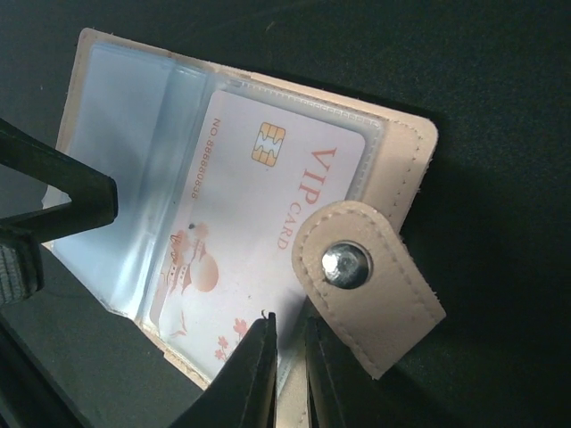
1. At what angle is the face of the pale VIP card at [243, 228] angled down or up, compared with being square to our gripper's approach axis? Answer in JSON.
{"direction": "up", "degrees": 27}
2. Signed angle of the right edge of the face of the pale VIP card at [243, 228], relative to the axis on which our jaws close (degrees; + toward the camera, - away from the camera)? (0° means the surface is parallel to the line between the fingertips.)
29
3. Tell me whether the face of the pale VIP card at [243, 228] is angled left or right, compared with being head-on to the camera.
Left.
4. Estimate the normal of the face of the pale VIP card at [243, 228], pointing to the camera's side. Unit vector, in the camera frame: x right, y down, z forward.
[-0.50, -0.01, -0.87]
